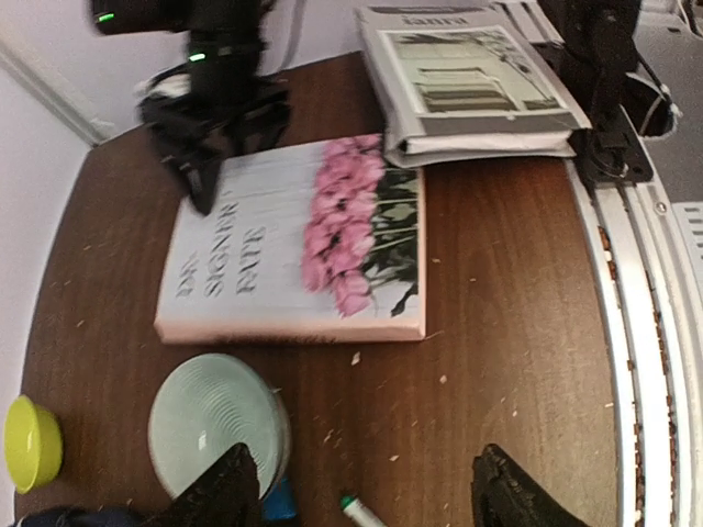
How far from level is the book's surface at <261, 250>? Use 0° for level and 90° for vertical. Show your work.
Normal (right, down, forward): (-0.29, -0.38, -0.88)
Up: (-0.29, -0.40, -0.87)
Result: 1 degree
